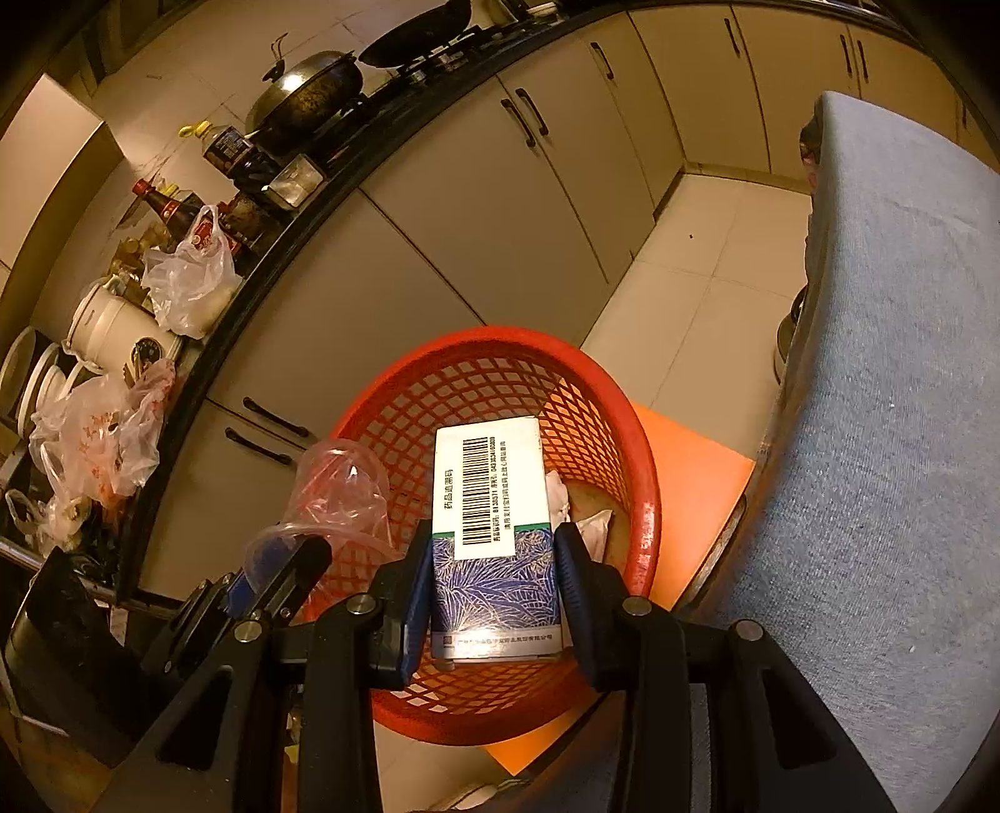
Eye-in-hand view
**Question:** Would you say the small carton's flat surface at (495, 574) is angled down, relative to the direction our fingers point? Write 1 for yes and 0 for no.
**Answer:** 0

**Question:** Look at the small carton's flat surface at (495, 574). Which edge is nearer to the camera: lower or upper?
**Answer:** lower

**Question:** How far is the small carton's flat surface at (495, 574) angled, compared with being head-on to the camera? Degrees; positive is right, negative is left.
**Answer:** -7

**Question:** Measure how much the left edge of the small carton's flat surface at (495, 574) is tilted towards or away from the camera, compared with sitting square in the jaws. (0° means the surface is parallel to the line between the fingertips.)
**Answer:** 7° away

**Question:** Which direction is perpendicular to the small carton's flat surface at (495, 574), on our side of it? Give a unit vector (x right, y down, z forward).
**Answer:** [-0.10, -0.55, -0.83]

